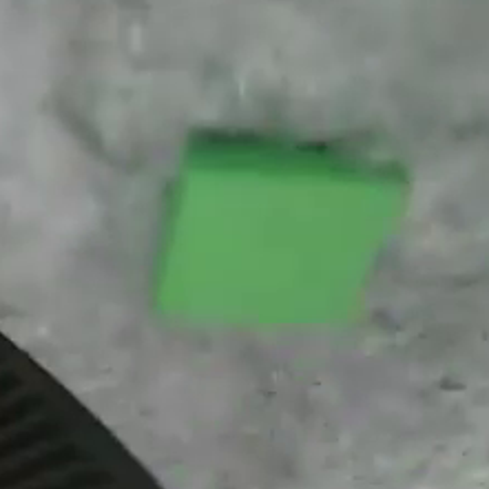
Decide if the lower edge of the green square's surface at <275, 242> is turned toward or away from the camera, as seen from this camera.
Away.
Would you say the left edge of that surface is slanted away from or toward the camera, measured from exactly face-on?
Toward.
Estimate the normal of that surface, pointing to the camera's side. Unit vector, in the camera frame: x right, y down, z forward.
(0.19, 0.73, -0.66)
